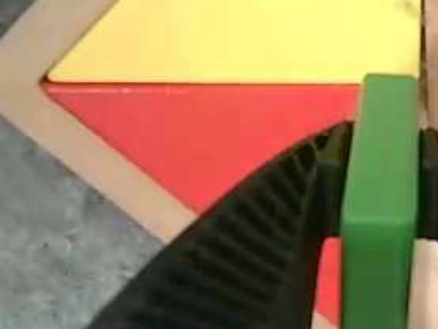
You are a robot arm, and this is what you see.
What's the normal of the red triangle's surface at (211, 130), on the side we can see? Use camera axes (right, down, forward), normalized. (-0.16, 0.48, -0.86)
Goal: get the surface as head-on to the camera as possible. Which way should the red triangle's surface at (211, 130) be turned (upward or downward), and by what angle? Turn it 26 degrees up.
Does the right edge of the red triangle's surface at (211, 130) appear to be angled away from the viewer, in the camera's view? No.
